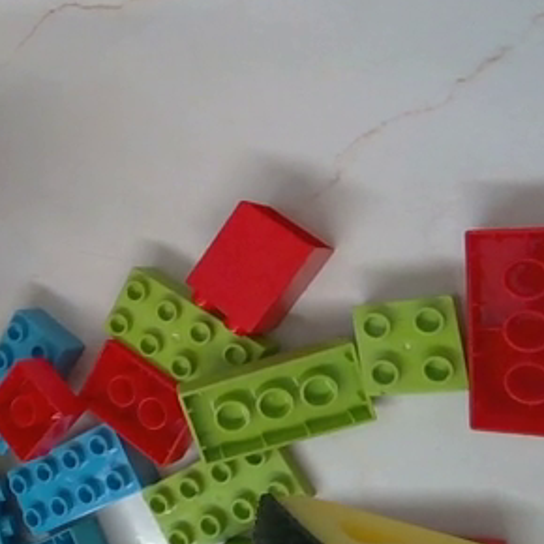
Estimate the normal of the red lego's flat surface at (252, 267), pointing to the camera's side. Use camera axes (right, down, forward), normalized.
x=-0.30, y=-0.01, z=-0.96
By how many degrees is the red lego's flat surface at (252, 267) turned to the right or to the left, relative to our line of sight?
Left by 19°
